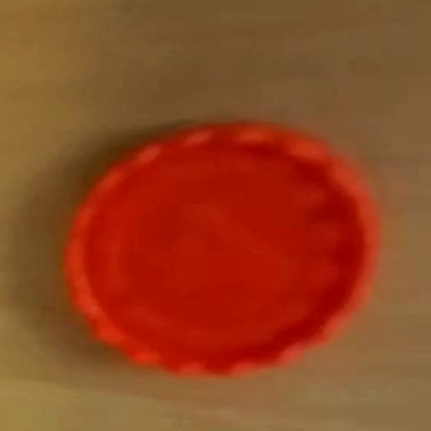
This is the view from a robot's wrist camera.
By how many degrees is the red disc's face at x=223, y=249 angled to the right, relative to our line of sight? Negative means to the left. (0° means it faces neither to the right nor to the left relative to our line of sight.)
0
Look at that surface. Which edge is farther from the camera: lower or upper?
the lower edge
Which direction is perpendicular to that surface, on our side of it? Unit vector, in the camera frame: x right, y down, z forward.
(-0.01, 0.25, -0.97)
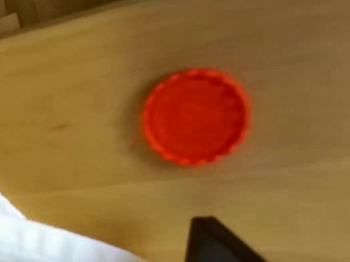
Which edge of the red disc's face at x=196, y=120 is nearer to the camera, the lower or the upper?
the upper edge
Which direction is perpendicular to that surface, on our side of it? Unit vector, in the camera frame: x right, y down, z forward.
(-0.02, 0.28, -0.96)
